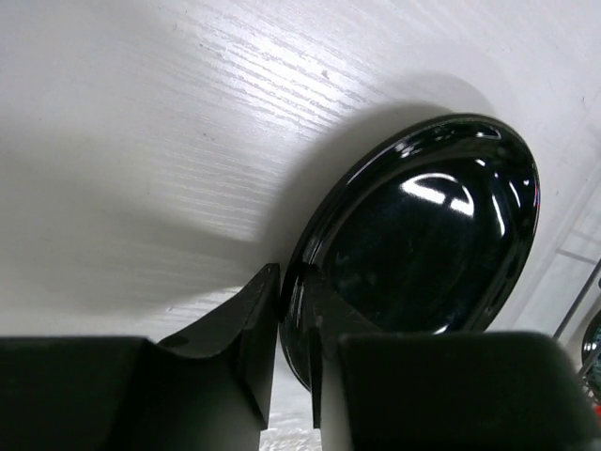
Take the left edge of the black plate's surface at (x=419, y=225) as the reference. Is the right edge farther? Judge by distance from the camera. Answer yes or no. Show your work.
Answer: Normal (right, down, forward): x=0.43, y=0.40, z=-0.81
Result: Yes.
